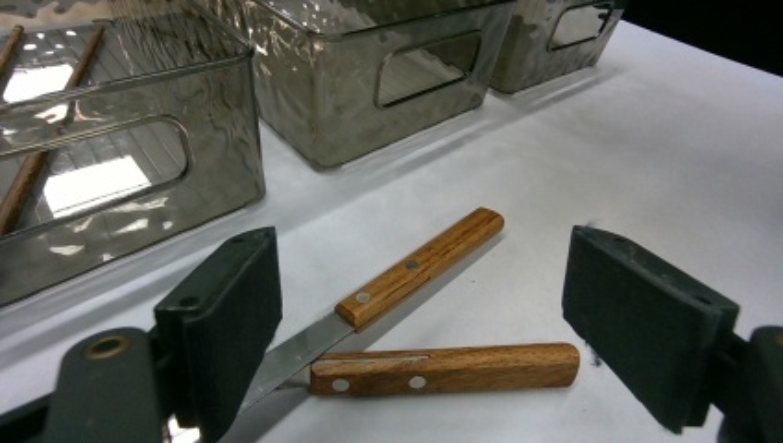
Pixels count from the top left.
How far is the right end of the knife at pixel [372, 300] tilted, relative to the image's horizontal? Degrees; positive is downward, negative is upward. -35
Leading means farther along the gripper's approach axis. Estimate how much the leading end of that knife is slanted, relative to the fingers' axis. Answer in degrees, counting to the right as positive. 49
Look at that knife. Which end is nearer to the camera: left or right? the left end
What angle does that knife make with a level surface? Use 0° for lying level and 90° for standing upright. 0 degrees
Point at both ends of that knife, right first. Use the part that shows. [498, 213] and [232, 397]
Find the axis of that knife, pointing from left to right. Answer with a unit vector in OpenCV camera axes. (0.73, -0.42, 0.53)
